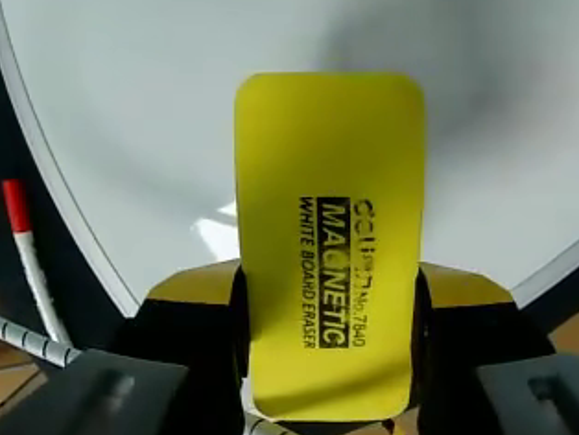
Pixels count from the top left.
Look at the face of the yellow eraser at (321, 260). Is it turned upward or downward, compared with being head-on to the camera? down
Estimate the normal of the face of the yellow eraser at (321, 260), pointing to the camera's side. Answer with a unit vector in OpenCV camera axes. x=-0.08, y=0.23, z=-0.97
